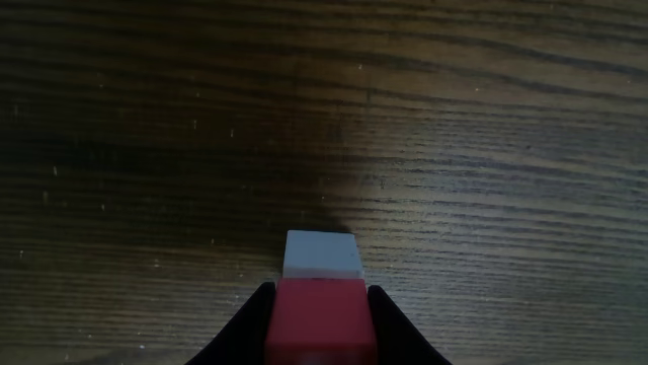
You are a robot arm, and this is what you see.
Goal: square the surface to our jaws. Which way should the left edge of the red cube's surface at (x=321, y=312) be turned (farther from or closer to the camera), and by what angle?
turn it 3° farther from the camera

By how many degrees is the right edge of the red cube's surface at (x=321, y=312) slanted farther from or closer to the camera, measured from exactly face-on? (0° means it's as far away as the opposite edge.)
4° farther

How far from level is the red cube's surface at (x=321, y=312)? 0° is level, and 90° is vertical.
87°

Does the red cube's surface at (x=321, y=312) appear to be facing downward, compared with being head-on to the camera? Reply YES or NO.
NO

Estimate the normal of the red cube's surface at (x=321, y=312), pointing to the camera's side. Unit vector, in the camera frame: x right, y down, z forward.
(0.05, -0.94, -0.33)

